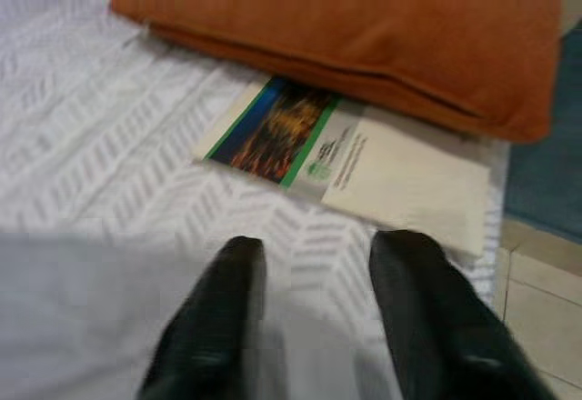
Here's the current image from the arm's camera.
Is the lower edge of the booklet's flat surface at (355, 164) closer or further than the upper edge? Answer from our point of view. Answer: Closer.
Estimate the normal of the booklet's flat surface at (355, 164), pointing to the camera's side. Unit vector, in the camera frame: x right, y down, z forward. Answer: [0.05, -0.61, -0.79]
